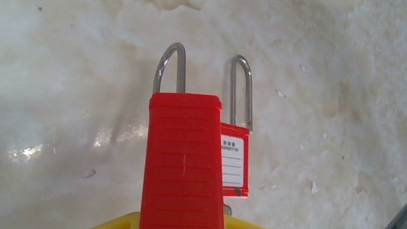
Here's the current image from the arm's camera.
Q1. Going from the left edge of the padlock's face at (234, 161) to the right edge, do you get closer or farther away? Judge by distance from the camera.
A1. farther away

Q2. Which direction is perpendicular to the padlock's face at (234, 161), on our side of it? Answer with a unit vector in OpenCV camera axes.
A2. (0.65, -0.16, -0.74)

